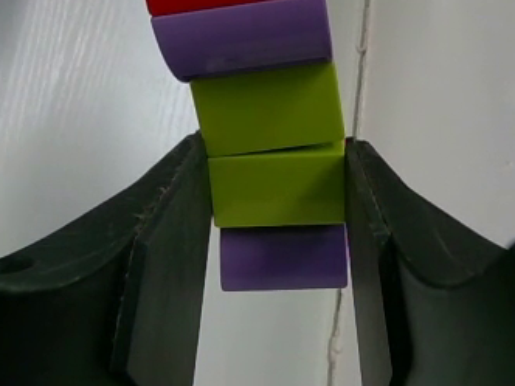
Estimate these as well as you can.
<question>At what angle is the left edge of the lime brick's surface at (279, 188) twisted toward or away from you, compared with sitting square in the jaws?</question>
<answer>Away by 1°</answer>
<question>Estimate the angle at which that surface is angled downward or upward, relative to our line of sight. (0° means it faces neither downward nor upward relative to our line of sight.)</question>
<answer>Down by 34°</answer>
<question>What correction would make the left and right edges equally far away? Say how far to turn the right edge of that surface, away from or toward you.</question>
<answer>Turn it away from me by 3°</answer>
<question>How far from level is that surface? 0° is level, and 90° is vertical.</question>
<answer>48°</answer>
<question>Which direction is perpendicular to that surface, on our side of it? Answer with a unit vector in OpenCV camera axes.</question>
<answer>x=-0.07, y=0.57, z=-0.82</answer>
